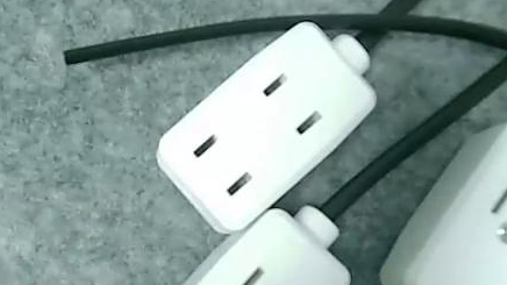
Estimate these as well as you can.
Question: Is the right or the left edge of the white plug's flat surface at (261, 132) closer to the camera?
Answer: left

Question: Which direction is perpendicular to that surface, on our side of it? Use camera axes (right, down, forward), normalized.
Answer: [0.20, -0.09, -0.97]

